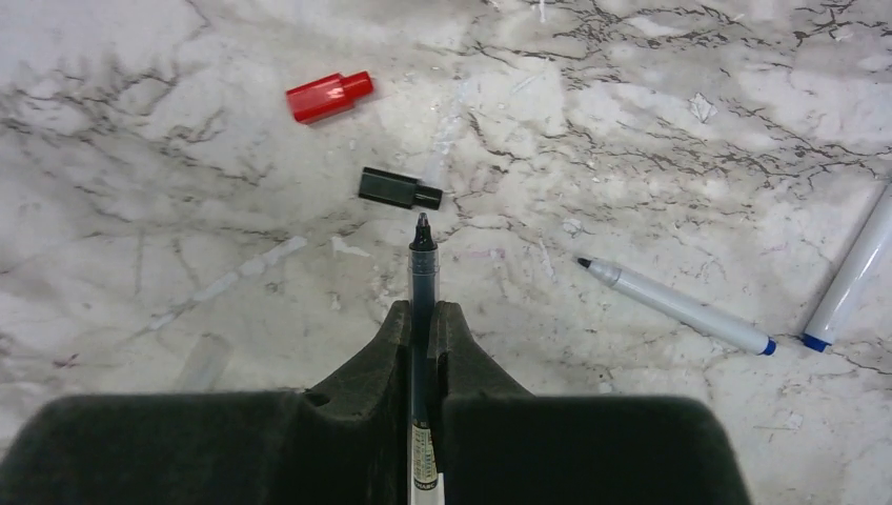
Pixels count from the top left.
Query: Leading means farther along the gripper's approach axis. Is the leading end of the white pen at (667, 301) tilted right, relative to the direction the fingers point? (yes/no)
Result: No
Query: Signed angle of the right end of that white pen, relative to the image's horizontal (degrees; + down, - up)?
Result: 25
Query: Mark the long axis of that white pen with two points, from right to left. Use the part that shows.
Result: (774, 350) and (577, 259)
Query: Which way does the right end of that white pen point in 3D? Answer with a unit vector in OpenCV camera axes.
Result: (0.91, 0.42, -0.01)
